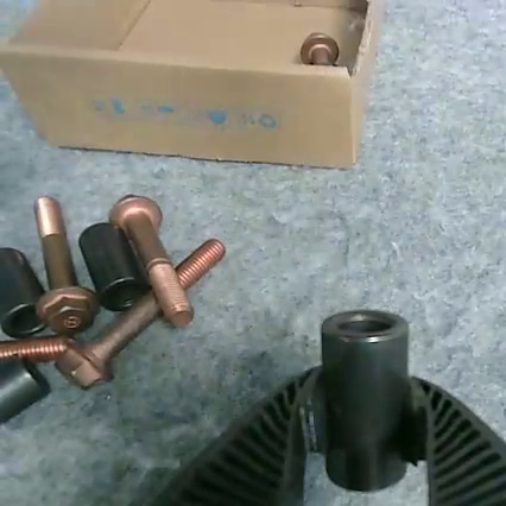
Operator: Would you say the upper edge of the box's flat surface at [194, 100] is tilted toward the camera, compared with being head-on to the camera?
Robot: yes
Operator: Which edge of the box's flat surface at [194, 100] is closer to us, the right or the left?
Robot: right
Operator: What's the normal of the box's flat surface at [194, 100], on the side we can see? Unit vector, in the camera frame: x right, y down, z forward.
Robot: (-0.21, 0.80, -0.57)
